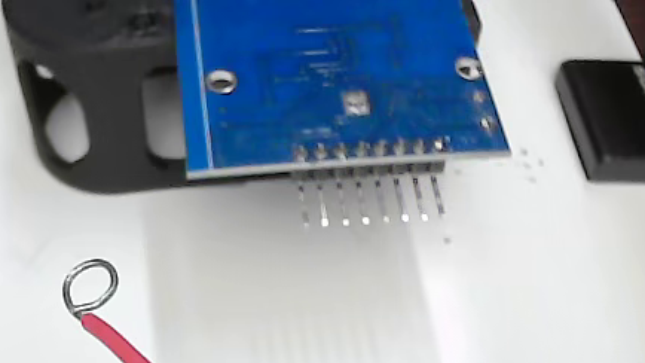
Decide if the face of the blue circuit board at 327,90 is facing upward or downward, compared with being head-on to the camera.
Up

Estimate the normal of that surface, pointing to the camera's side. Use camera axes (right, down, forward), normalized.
(0.08, -0.60, -0.80)

